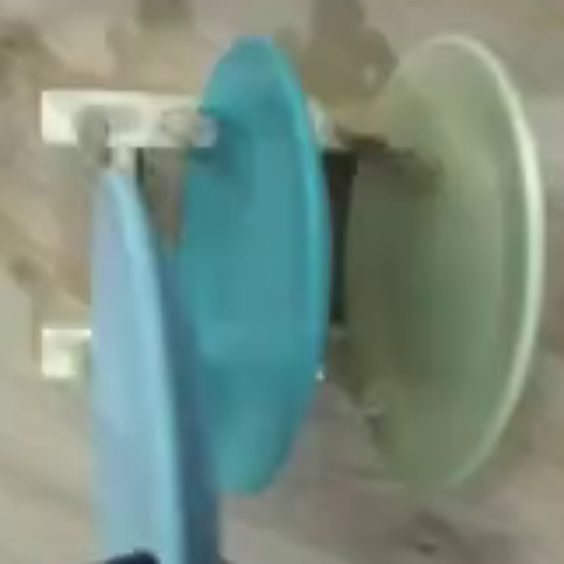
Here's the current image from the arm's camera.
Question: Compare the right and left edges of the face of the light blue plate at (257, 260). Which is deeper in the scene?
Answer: Left.

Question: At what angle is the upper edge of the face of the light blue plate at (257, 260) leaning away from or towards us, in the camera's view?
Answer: 4° away.

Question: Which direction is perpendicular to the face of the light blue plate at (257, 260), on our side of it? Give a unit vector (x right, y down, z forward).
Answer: (-0.95, -0.02, -0.32)

